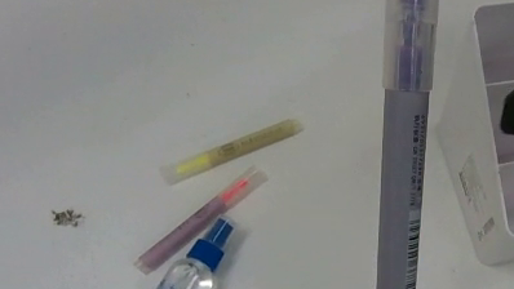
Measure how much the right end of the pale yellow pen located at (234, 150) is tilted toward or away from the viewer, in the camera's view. 5° away from the viewer
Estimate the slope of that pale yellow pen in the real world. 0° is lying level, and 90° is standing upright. 1°
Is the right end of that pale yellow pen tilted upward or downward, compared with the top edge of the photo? upward
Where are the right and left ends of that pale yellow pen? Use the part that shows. (301, 123) and (164, 178)
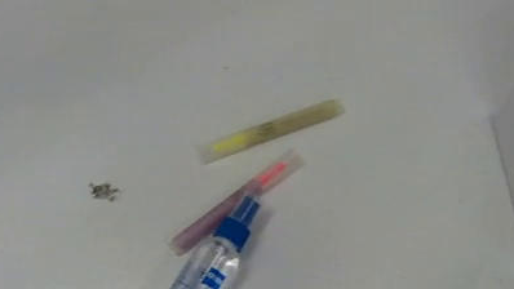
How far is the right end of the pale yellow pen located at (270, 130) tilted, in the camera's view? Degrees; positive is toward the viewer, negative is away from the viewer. -15
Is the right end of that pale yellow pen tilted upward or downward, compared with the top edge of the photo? upward
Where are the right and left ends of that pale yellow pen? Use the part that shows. (342, 104) and (200, 155)
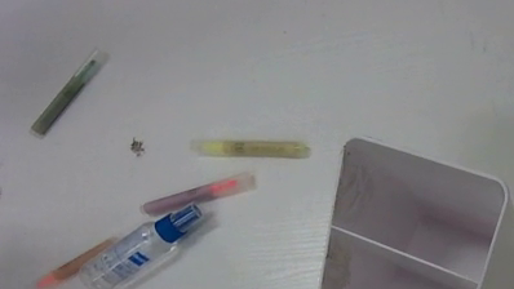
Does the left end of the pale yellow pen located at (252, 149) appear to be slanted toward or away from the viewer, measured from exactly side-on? away from the viewer
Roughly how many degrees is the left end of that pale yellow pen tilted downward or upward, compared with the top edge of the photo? 1° upward
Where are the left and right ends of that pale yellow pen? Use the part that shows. (191, 148) and (309, 150)
